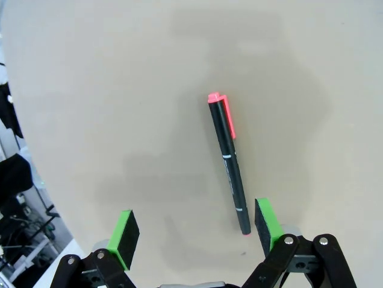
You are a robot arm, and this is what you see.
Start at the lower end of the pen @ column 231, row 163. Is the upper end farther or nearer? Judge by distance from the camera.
nearer

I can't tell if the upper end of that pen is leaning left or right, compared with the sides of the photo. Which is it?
left

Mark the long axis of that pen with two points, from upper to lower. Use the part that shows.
column 214, row 92 and column 246, row 235

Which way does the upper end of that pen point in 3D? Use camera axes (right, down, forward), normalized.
[-0.27, -0.91, -0.31]

